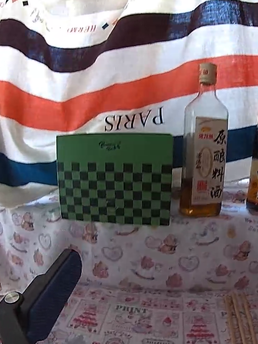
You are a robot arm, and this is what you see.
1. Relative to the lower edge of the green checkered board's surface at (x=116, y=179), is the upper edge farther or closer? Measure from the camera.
Closer
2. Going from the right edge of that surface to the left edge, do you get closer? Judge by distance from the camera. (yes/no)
No
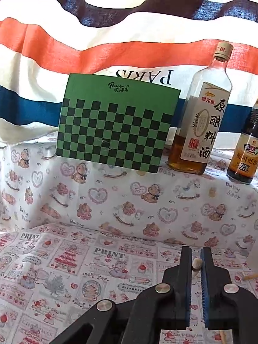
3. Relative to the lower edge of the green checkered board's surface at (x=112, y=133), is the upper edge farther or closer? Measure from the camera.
Closer
